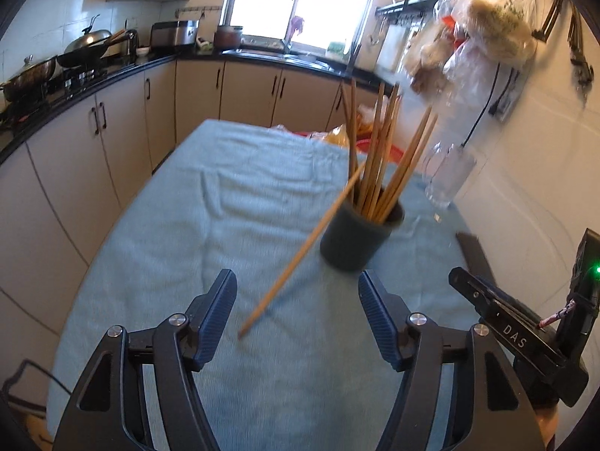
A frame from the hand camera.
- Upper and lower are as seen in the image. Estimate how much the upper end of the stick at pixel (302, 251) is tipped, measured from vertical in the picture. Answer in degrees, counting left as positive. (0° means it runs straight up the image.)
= -36
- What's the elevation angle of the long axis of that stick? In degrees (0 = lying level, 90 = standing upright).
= 33 degrees
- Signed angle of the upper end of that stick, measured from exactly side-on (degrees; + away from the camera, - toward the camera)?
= 7
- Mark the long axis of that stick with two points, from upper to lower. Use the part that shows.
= (365, 163) and (237, 337)
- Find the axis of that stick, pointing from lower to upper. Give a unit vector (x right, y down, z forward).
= [0.59, -0.79, 0.18]
